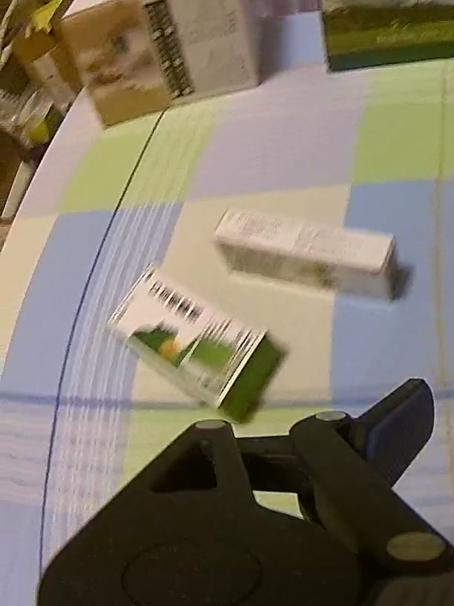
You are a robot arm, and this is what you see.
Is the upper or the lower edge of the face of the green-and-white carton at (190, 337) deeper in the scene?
the upper edge
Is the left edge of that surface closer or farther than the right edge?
farther
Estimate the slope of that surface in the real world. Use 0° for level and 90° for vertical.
0°
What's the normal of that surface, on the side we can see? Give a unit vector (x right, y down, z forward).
x=-0.36, y=-0.52, z=-0.78
